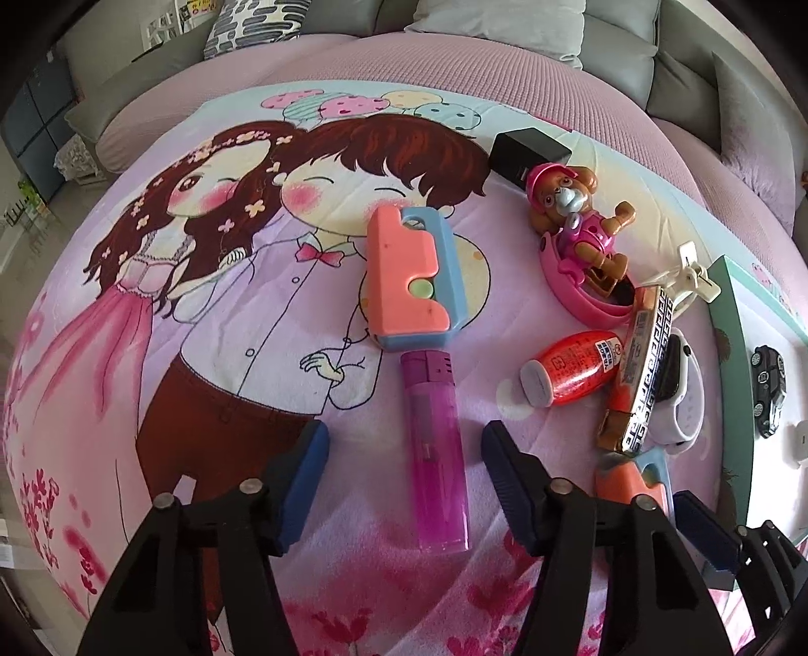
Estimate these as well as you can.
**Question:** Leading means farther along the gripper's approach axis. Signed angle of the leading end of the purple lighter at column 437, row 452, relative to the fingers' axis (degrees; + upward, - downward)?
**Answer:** 53

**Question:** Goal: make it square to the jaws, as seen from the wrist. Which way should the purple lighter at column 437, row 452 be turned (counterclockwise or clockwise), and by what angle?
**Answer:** turn it 6 degrees clockwise

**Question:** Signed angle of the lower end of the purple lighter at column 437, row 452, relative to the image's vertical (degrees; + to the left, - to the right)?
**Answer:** -5

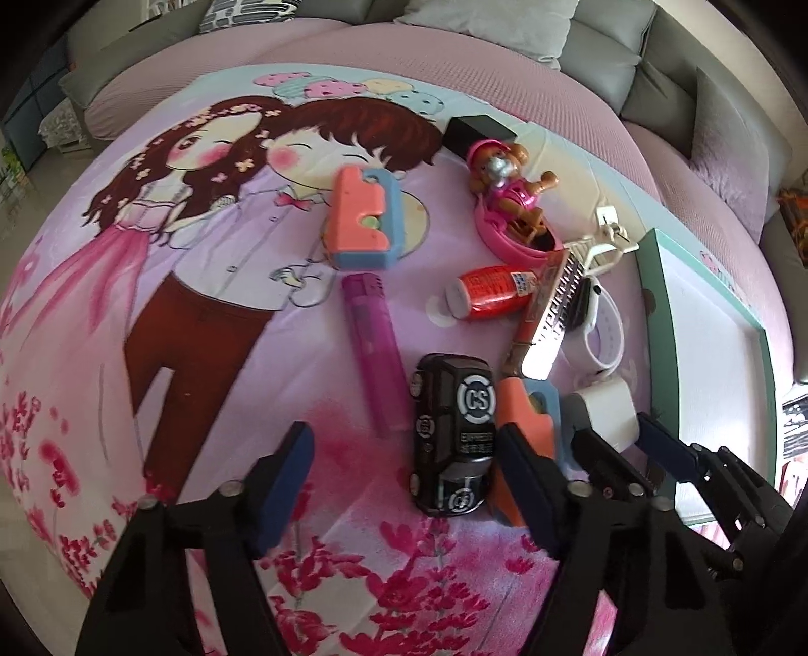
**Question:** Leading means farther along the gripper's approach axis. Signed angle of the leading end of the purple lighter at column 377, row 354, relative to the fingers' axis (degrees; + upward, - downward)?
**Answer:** 57

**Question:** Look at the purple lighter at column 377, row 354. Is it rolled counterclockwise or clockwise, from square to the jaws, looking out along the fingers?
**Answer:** counterclockwise

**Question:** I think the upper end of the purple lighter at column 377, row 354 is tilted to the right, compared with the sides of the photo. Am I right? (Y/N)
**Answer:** N

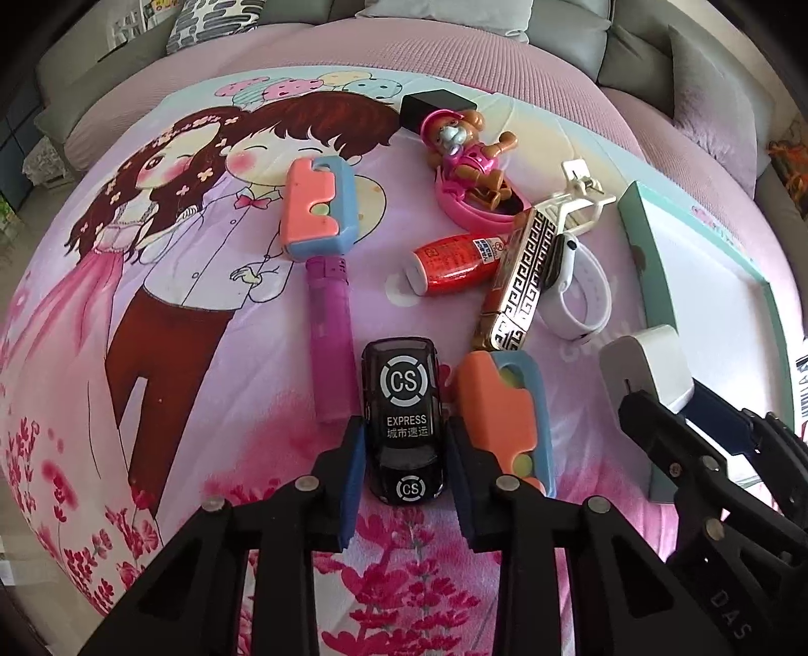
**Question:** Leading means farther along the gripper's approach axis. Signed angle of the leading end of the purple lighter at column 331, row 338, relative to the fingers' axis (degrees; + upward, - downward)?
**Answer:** 57

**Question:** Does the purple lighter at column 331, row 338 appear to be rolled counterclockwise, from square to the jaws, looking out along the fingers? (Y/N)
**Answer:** Y

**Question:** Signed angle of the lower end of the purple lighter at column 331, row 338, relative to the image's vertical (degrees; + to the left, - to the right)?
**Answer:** -6

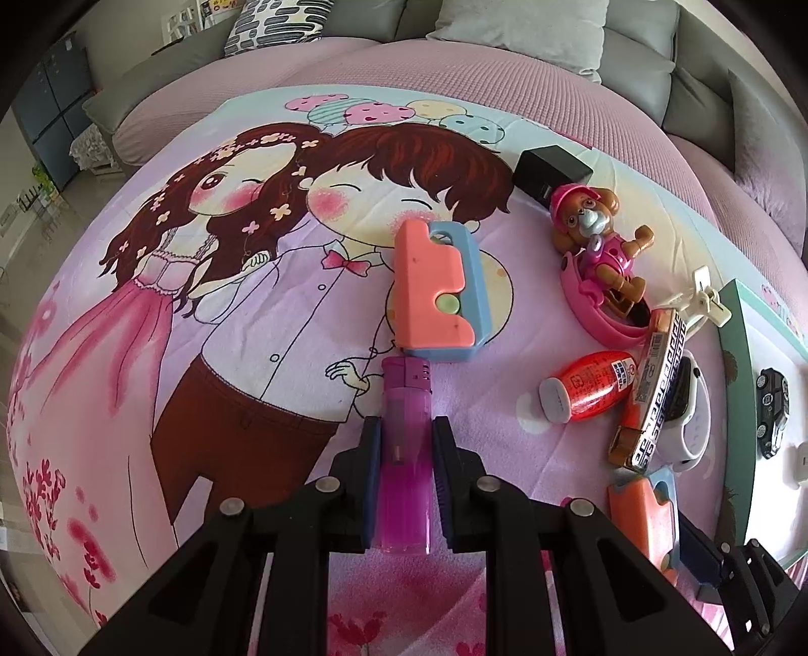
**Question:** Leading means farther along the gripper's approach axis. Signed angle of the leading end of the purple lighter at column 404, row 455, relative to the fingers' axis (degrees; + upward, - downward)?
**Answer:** 55

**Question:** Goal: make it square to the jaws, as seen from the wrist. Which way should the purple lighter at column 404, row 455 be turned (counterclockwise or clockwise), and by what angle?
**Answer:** turn it 3 degrees counterclockwise

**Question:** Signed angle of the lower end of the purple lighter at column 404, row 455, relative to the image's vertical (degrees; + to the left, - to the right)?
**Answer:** 3

